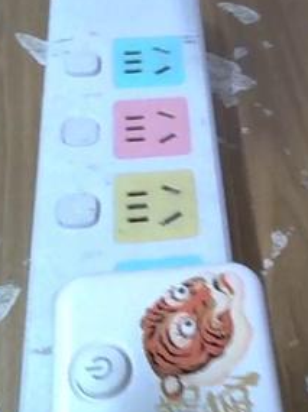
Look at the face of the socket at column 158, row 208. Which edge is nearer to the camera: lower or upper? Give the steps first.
Normal (right, down, forward): (-0.08, -0.53, -0.84)
Result: The lower edge
